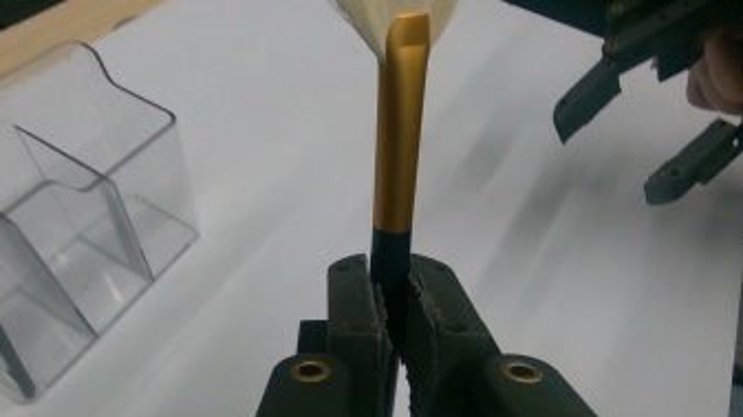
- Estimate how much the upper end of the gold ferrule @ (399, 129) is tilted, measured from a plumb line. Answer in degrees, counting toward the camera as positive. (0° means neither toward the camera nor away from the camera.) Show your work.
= Ends: upper (408, 13); lower (391, 232)
Axis, lower to upper (right, down, forward): x=0.04, y=-0.89, z=-0.45
Up: x=0.15, y=-0.64, z=-0.75
Result: -21
